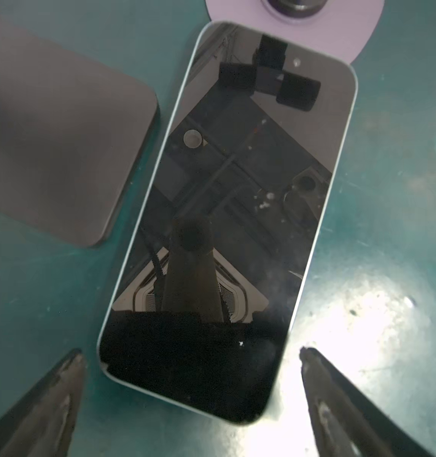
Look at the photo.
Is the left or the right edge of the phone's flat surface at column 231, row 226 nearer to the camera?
left
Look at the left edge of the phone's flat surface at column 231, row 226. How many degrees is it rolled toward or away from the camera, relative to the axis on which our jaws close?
toward by 1 degree
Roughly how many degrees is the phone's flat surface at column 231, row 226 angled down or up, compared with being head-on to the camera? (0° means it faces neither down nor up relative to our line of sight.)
up by 4 degrees
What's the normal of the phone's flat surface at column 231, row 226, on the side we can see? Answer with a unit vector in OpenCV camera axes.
[0.13, -0.06, -0.99]
